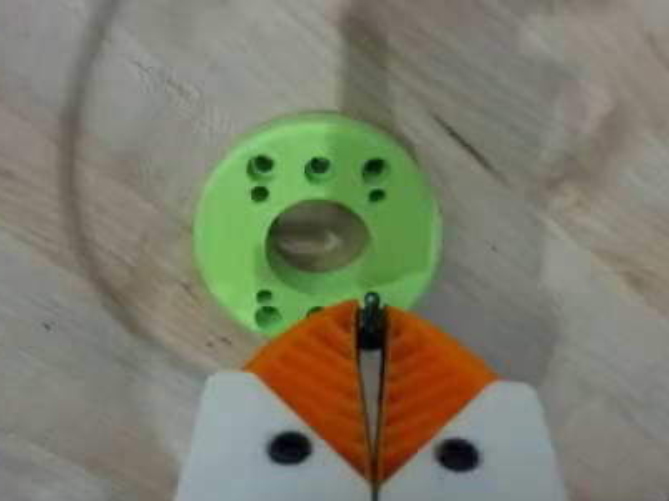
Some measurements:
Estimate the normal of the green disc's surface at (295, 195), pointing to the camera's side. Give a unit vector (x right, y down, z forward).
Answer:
[-0.01, 0.42, -0.91]
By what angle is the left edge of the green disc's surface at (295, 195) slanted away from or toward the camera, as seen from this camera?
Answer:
4° away
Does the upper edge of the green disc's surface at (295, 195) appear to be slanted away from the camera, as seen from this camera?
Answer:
nope
